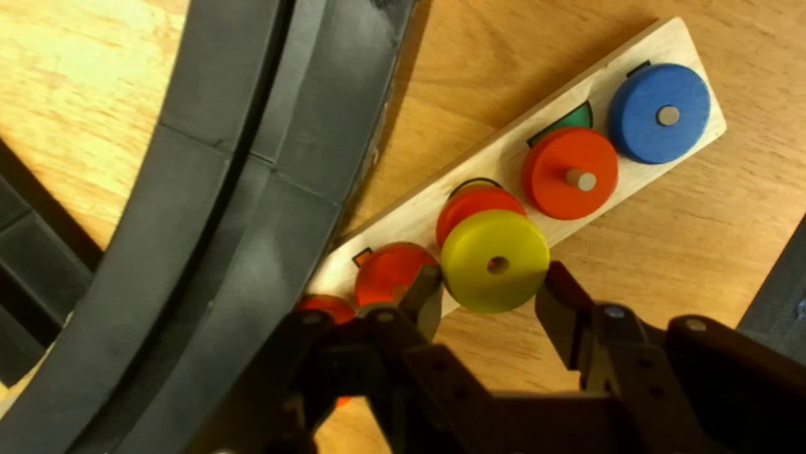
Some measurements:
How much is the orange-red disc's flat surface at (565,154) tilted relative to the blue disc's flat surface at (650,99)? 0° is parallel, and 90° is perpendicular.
4 degrees
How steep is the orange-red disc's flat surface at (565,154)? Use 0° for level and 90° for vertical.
4 degrees
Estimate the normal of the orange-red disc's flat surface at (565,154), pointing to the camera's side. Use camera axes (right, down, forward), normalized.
(0.03, 0.26, -0.97)
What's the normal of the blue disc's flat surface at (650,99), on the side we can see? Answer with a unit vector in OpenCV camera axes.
(0.05, 0.32, -0.95)
